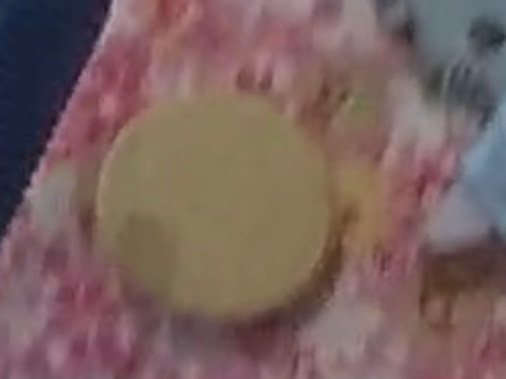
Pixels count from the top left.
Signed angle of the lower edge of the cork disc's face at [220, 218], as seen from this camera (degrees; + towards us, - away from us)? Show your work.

Normal (right, down, forward): x=-0.09, y=-0.08, z=-0.99
Result: 3

